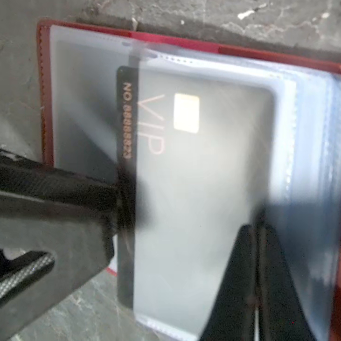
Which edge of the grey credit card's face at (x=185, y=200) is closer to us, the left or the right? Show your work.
Normal (right, down, forward): x=-0.63, y=0.34, z=-0.70
Result: Right.

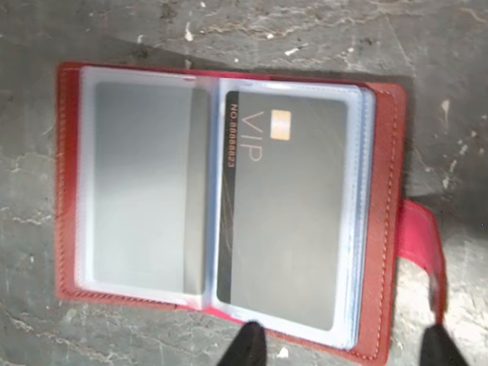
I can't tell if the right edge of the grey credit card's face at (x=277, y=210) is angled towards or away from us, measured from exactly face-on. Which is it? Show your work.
Normal (right, down, forward): x=-0.51, y=0.18, z=-0.84
Result: Towards.

